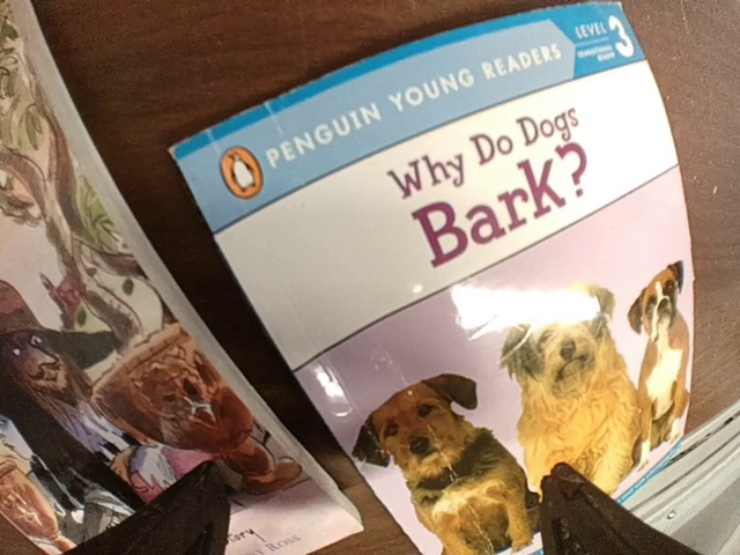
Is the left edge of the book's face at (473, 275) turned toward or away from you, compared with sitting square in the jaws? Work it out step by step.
Normal (right, down, forward): x=0.18, y=0.23, z=-0.95
Line between the fingertips: x=1.00, y=0.00, z=-0.03
Result: Toward me
